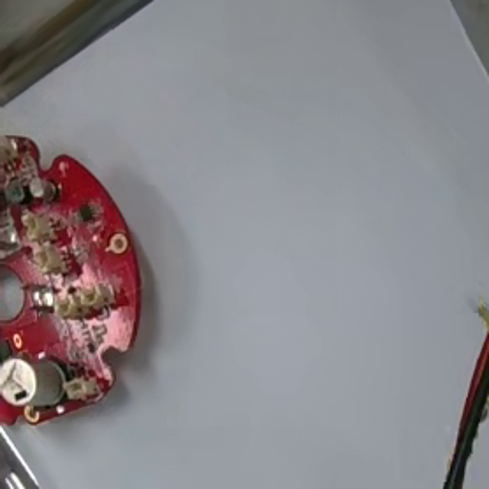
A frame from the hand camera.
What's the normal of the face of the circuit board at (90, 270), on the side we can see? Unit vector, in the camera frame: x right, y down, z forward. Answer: (-0.39, -0.18, -0.90)
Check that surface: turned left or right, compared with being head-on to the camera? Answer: Left.
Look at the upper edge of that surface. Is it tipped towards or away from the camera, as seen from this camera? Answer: Away from the camera.
